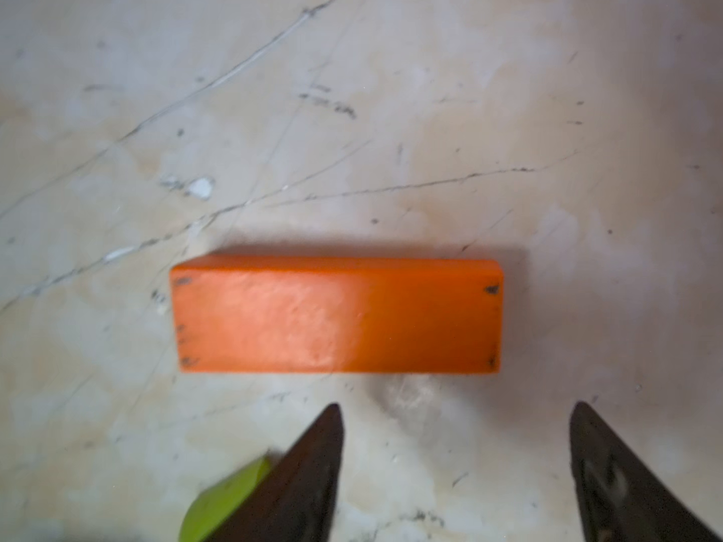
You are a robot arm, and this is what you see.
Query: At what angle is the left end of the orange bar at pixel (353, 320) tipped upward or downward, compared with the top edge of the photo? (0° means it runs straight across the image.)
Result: Up by 1 degree.
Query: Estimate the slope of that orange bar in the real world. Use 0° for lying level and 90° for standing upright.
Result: 0 degrees.
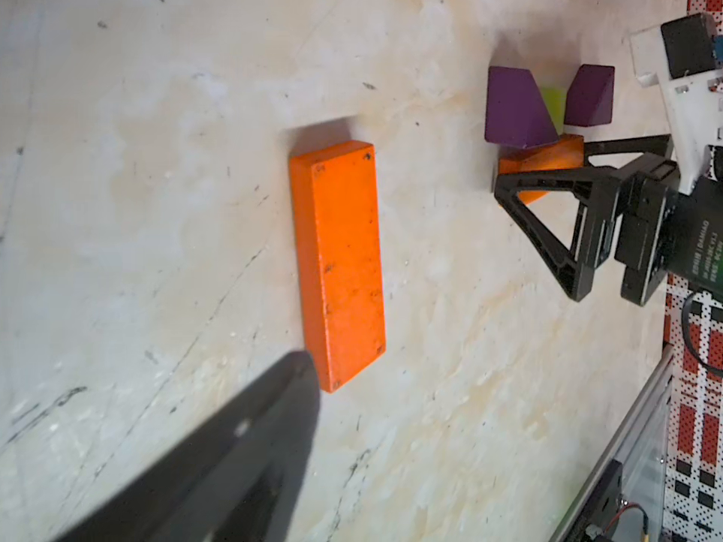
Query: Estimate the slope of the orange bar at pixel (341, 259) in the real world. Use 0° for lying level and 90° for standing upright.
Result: 0 degrees.
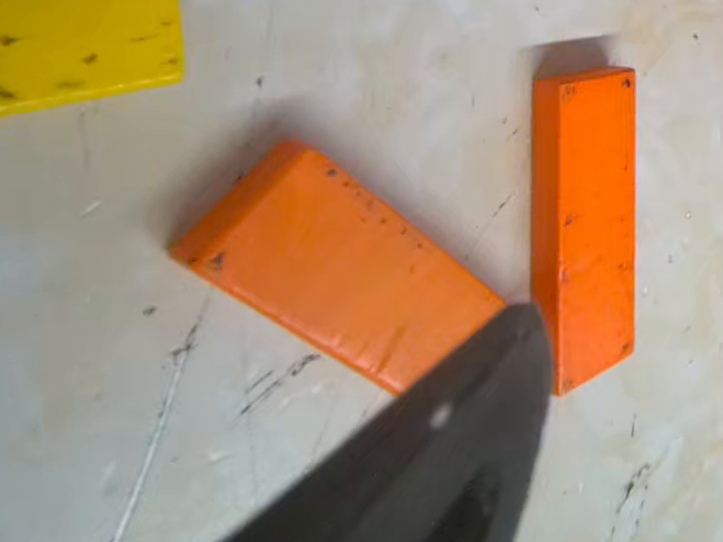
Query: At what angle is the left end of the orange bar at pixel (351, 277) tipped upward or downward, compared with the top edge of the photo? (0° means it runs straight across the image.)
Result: Up by 37 degrees.
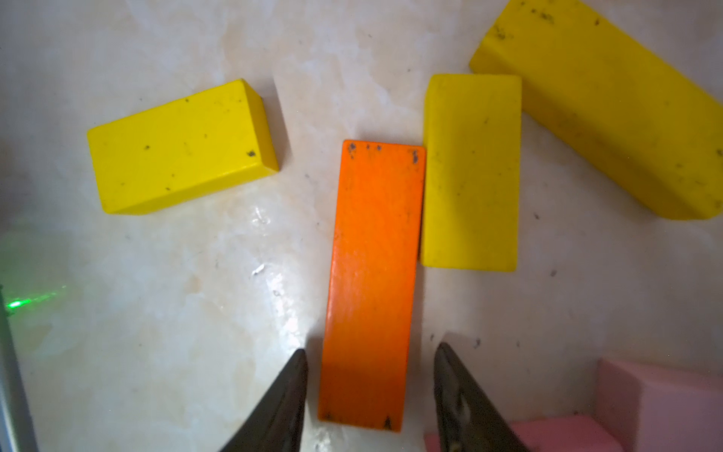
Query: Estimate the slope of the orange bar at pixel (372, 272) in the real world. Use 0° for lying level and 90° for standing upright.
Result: 1 degree.
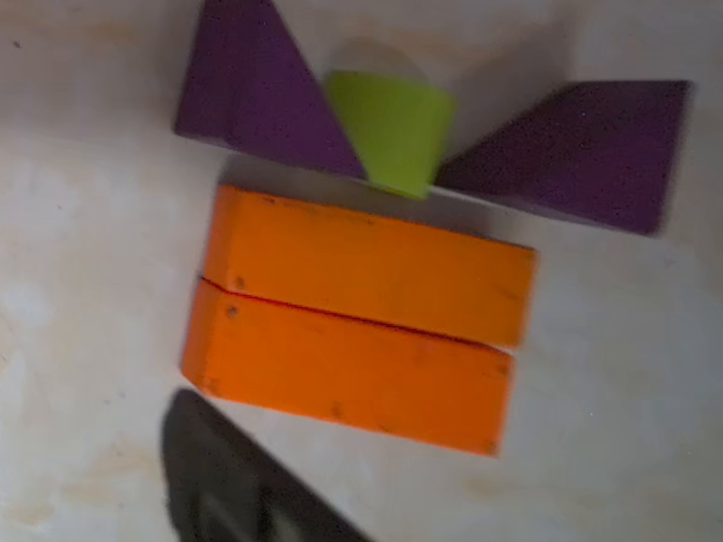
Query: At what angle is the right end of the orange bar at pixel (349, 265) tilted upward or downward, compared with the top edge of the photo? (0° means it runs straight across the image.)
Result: Down by 12 degrees.
